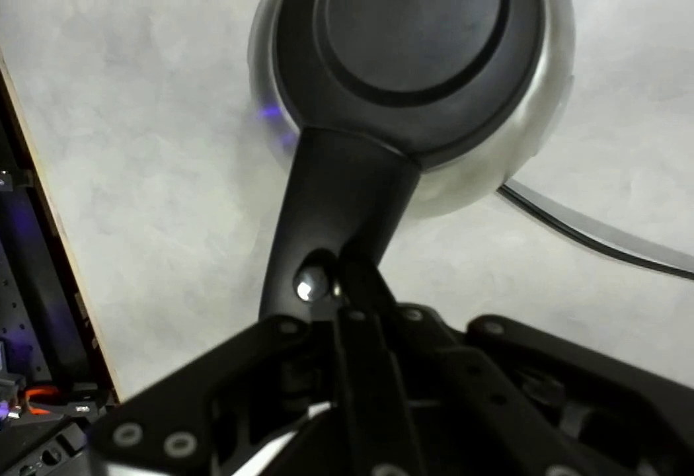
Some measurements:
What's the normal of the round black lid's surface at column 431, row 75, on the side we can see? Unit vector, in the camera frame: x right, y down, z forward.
[-0.10, 0.12, -0.99]
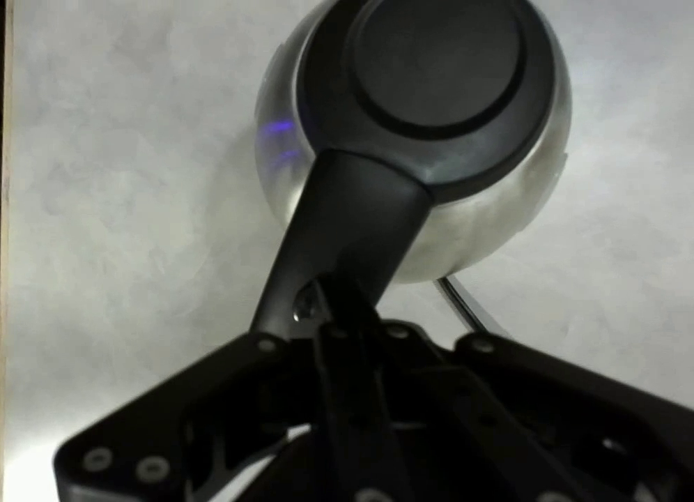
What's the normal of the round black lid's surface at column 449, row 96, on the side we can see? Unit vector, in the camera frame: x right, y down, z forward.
[0.04, -0.11, -0.99]
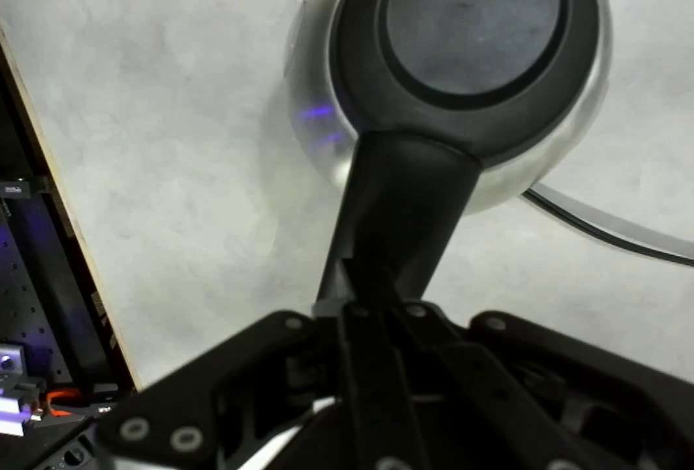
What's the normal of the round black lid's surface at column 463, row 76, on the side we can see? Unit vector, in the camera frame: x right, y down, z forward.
[-0.09, 0.22, -0.97]
